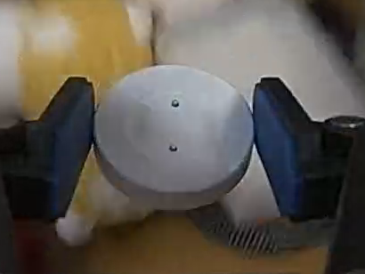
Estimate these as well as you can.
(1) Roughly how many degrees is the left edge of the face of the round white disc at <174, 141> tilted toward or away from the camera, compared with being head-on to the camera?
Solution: 2° away.
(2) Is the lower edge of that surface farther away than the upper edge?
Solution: No.
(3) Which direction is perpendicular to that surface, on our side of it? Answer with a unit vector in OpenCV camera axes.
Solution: x=-0.02, y=-0.36, z=-0.93
